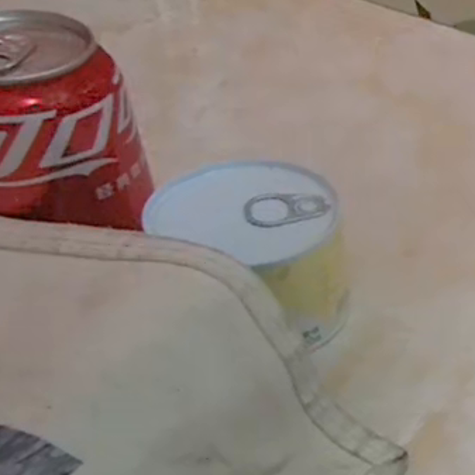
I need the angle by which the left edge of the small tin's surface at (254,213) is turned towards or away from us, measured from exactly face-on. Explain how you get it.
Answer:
Normal (right, down, forward): [-0.09, -0.77, -0.63]
Result: 7° away from us
